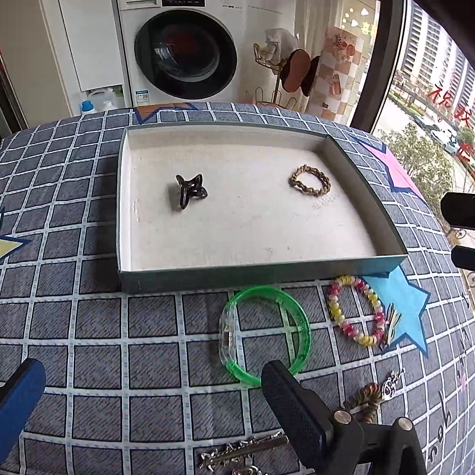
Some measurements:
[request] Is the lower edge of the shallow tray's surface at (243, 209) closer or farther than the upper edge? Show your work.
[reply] Normal (right, down, forward): [0.19, -0.60, -0.77]
Result: closer
